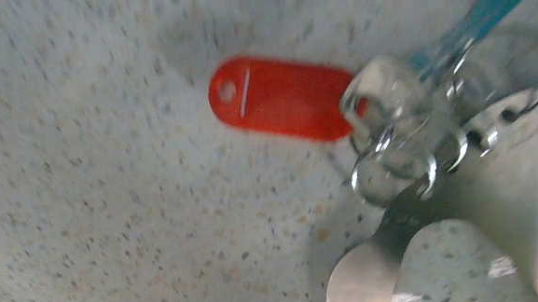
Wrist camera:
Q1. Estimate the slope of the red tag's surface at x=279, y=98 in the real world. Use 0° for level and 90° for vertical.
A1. 1 degree

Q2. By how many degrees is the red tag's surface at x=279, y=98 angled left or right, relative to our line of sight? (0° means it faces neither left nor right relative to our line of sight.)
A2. Left by 12 degrees

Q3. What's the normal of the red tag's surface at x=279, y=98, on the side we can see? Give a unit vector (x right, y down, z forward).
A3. [-0.23, 0.07, -0.97]

